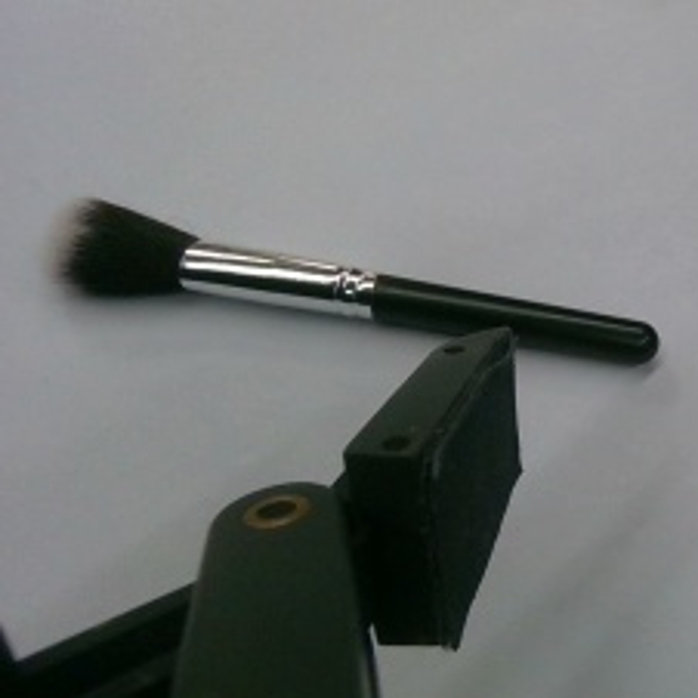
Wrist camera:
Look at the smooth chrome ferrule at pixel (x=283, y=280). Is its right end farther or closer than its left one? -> Closer
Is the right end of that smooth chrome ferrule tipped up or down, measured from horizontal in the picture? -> Down
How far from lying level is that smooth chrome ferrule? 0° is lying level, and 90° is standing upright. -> 1 degree
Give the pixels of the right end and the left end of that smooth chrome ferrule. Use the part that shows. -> (x=373, y=294) and (x=180, y=264)
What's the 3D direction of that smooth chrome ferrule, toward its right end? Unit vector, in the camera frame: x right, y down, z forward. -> [0.94, 0.15, -0.32]
